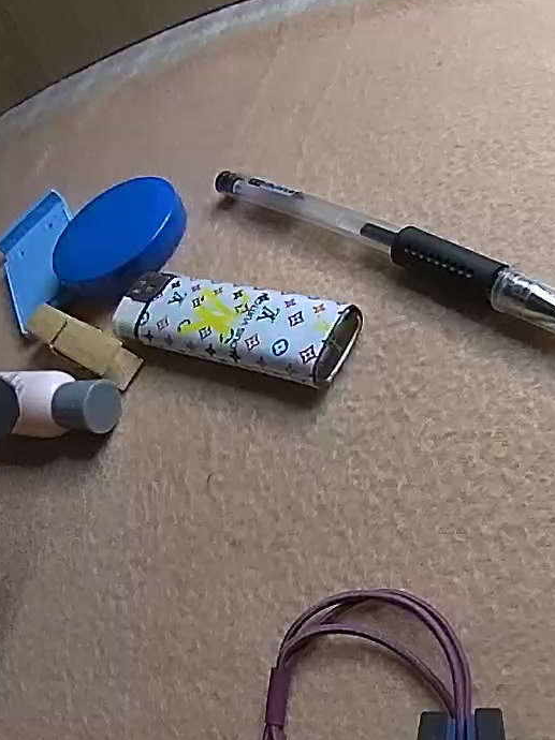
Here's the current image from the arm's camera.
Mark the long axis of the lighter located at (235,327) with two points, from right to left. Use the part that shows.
(354,356) and (116,302)
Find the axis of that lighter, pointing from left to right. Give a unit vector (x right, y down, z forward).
(0.75, 0.22, -0.63)
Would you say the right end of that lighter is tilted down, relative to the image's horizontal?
Yes
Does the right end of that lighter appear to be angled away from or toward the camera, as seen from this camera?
Toward the camera
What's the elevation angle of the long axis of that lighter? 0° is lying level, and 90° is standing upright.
0 deg
